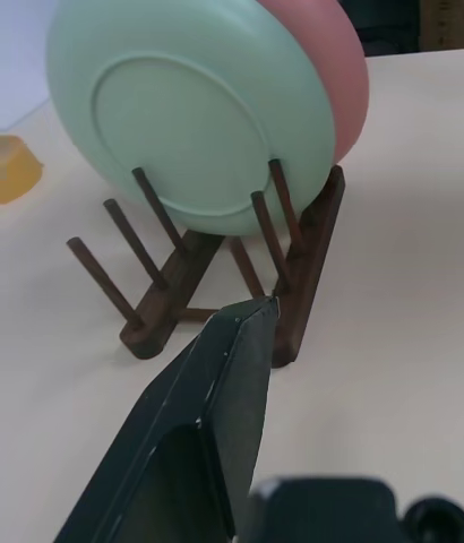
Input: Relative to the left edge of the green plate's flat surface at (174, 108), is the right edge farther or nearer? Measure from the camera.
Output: Nearer.
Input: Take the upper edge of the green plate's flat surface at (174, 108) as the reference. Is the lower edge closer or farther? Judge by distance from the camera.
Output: Farther.
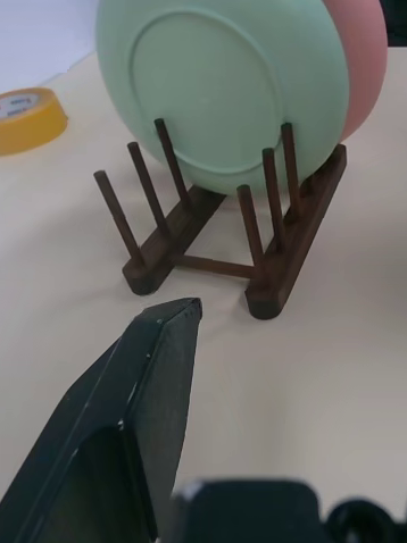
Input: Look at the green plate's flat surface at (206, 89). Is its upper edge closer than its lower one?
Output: Yes.
